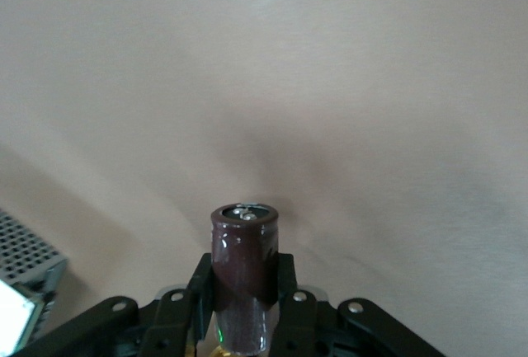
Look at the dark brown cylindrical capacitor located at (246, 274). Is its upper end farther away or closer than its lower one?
Closer.
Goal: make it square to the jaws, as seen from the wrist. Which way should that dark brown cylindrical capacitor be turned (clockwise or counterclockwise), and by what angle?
Turn it 2 deg counterclockwise.
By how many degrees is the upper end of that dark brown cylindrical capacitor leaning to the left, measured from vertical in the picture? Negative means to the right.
0
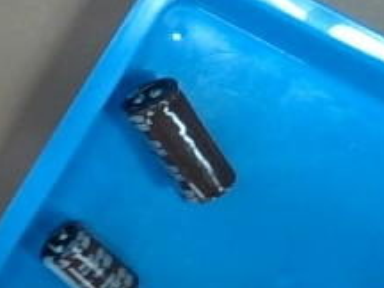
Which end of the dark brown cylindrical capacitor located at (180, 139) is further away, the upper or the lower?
The lower end.
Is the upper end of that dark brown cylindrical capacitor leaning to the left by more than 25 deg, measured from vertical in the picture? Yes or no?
Yes.
